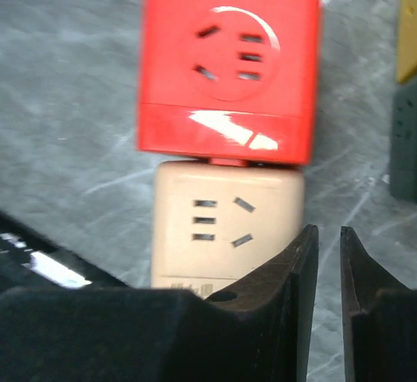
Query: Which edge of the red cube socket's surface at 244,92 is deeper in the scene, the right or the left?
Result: The left edge.
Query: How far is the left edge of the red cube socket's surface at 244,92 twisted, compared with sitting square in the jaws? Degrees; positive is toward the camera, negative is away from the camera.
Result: 7
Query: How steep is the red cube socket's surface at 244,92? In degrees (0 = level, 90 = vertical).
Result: 6 degrees.
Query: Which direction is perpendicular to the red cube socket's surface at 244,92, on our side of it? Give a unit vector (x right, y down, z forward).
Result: [-0.25, 0.08, -0.96]
